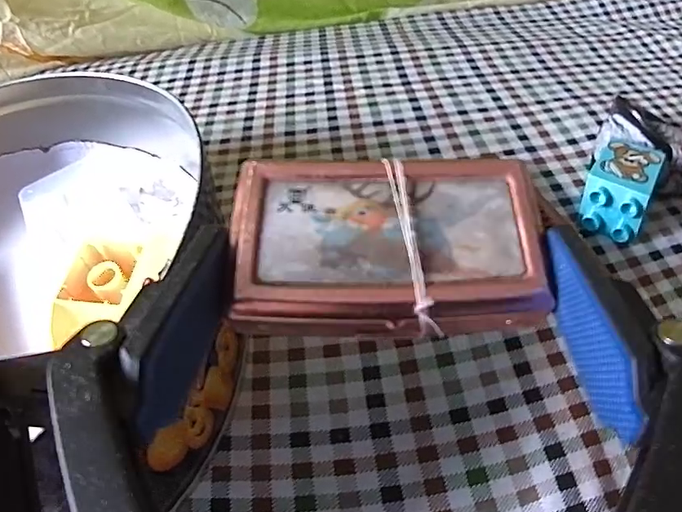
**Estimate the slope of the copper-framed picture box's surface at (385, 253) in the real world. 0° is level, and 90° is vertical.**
17 deg

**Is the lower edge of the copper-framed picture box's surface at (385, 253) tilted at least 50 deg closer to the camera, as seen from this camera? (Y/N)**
N

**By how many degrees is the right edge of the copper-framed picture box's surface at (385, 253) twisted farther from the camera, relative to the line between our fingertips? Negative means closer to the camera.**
2

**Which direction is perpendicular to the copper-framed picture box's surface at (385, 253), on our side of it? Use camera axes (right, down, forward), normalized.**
[-0.03, -0.43, -0.90]

